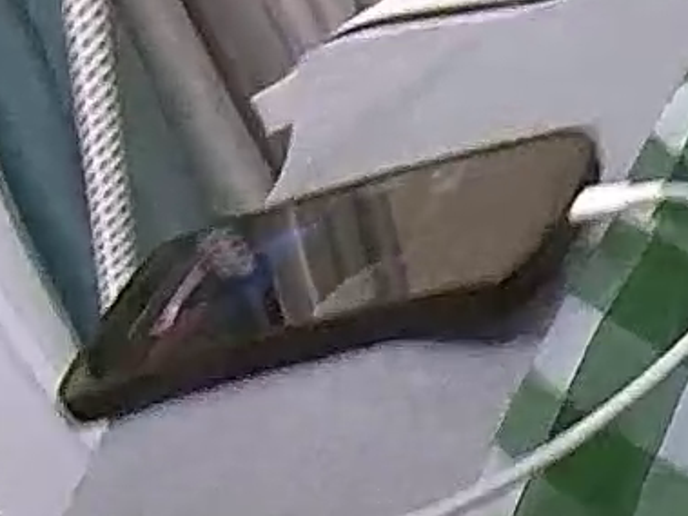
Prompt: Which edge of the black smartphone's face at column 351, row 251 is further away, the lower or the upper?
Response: Upper.

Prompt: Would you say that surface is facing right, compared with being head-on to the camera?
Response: No.

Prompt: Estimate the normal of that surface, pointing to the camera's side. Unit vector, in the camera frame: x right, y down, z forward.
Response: x=-0.41, y=-0.81, z=-0.42

